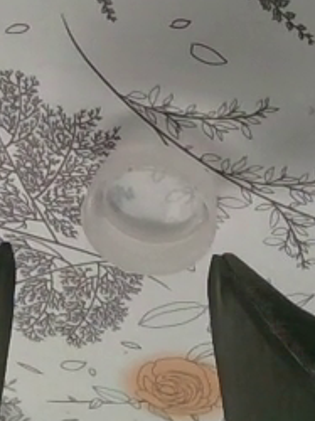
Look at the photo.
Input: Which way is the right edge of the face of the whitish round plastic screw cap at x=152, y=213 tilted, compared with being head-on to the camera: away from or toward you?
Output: Toward.
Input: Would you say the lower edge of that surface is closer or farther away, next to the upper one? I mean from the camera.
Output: Farther away.
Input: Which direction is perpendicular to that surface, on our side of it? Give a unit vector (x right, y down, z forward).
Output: [-0.13, 0.57, -0.81]
